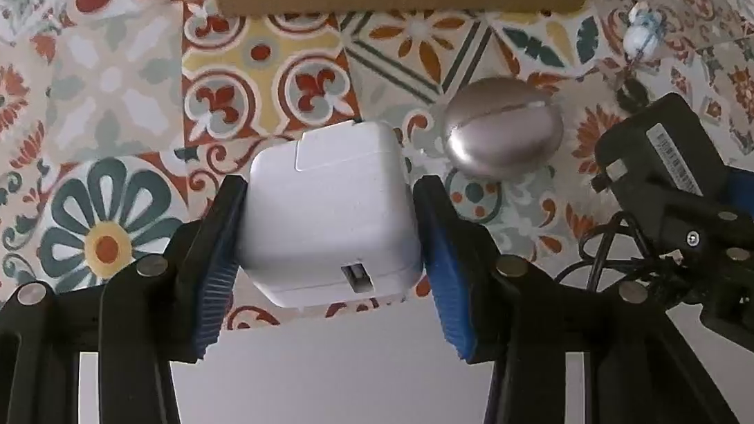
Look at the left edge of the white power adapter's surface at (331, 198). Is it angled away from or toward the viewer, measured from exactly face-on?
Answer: away from the viewer
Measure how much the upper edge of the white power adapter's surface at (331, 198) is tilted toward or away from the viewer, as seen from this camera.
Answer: 19 degrees away from the viewer
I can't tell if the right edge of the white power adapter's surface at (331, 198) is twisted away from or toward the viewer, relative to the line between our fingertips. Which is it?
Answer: toward the viewer
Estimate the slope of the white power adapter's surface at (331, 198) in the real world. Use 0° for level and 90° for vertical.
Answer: 13 degrees
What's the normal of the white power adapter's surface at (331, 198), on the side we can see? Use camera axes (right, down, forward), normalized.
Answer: (-0.11, -0.29, -0.95)
